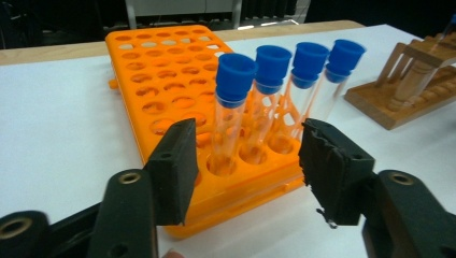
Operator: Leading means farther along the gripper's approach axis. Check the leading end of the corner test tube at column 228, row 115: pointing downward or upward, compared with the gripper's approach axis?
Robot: Down.
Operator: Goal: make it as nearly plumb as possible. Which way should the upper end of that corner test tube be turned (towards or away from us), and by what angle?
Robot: Turn it 4 degrees away from us.
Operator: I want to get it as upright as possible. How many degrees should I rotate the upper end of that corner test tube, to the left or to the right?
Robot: 0 degrees.
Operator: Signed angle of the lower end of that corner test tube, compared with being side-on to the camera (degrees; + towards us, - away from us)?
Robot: -47
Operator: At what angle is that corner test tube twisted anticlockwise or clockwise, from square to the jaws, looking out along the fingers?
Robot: 6 degrees clockwise.
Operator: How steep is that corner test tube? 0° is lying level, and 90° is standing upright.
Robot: 86 degrees.
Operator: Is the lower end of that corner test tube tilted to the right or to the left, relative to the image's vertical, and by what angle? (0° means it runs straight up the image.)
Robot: 7 degrees left.
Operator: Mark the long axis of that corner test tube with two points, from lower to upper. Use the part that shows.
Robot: column 221, row 175 and column 236, row 53
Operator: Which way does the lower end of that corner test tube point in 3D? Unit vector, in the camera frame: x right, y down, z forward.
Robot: [-0.09, 0.68, 0.73]
